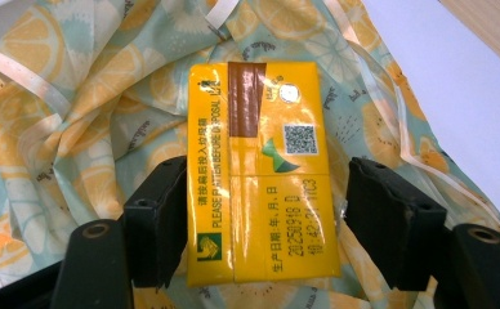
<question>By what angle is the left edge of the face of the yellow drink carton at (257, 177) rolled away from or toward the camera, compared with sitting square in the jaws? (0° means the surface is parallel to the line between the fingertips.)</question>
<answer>Toward by 2°</answer>
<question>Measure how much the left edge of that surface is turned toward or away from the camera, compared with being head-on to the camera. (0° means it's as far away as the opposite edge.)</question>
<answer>Toward by 6°</answer>
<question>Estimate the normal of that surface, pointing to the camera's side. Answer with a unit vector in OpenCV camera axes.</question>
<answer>[0.08, -0.19, -0.98]</answer>
